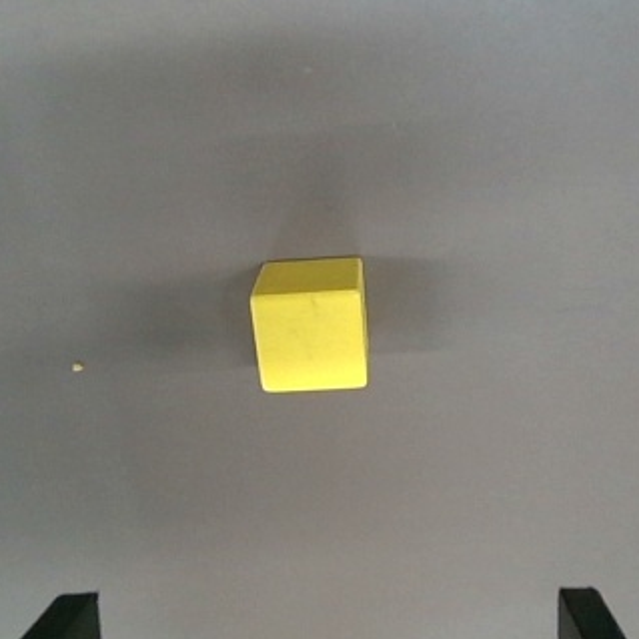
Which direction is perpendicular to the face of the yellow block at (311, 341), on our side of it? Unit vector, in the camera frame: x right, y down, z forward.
[-0.13, 0.39, -0.91]
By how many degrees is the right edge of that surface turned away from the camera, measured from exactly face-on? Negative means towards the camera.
-9
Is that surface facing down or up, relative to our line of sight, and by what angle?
25° down
